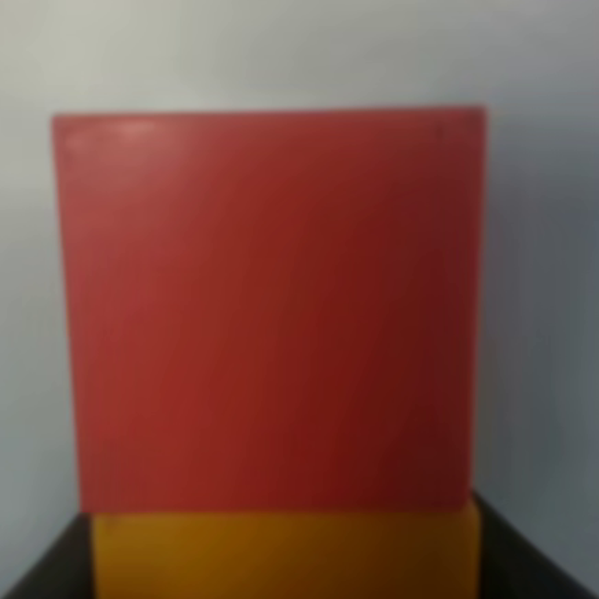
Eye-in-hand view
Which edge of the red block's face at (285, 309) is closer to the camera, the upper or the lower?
The upper edge.
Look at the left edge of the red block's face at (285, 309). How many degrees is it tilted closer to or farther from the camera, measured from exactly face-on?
3° closer to the camera.
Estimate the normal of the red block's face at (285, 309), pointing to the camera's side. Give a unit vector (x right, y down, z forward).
x=0.07, y=0.17, z=-0.98
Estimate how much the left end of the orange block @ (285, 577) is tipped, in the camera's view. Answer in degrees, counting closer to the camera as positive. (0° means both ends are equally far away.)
1
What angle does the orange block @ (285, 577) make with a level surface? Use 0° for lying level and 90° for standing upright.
1°.
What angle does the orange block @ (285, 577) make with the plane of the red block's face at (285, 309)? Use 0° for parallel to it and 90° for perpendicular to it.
1°.
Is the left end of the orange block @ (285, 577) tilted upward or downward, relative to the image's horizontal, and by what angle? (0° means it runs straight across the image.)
1° downward.
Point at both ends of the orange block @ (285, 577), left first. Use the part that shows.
(90, 583) and (484, 573)
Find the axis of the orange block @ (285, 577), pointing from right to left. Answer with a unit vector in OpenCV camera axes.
x=-1.00, y=0.03, z=-0.04
